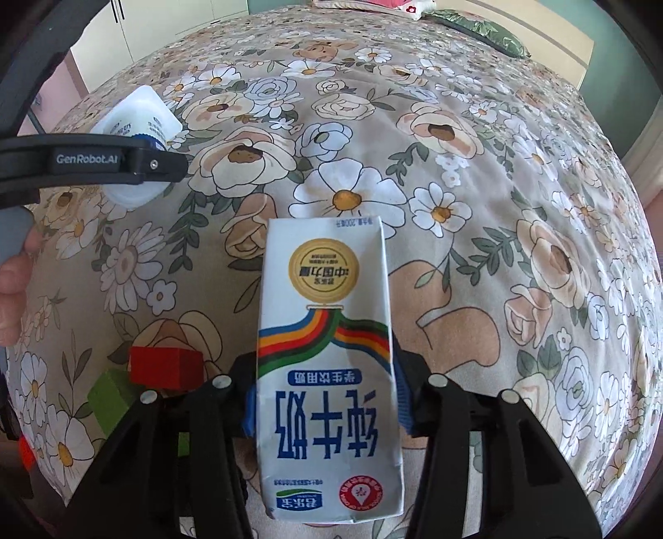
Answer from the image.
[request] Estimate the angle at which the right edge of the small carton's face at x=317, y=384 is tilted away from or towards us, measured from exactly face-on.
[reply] 4 degrees towards
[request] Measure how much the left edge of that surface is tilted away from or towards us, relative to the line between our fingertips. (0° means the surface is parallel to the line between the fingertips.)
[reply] 1 degree away
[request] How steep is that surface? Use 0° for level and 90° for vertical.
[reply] 3 degrees
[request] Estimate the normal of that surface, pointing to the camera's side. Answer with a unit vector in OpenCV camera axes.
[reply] [-0.01, -0.46, -0.89]
